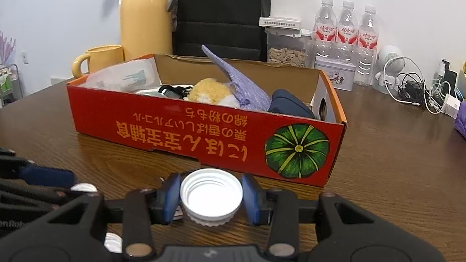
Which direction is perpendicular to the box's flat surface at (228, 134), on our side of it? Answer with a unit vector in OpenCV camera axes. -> [-0.25, 0.47, -0.84]
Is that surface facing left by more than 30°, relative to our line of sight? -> No
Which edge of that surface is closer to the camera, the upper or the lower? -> The upper edge
